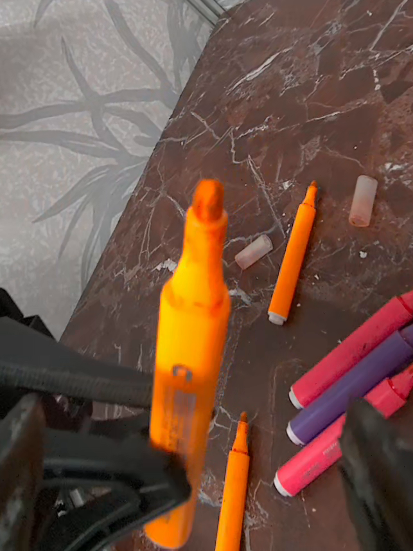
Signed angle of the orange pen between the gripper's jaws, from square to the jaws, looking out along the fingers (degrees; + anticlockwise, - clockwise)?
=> -3
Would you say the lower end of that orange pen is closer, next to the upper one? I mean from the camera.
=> no
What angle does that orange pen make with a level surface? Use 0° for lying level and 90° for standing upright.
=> 36 degrees
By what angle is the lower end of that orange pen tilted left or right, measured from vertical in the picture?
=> 5 degrees left
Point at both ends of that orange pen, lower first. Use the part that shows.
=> (175, 549) and (207, 179)
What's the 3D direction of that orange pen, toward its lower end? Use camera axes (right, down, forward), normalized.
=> (-0.08, 0.78, 0.62)
